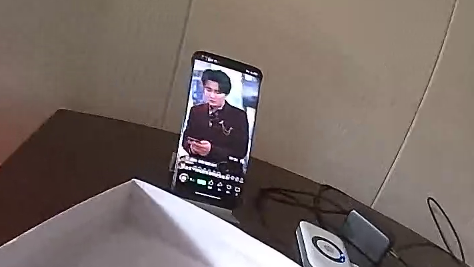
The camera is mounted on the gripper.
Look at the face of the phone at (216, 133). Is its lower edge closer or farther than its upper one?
closer
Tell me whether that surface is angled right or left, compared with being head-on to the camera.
right
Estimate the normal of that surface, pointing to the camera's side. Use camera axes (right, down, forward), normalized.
[0.34, -0.14, -0.93]
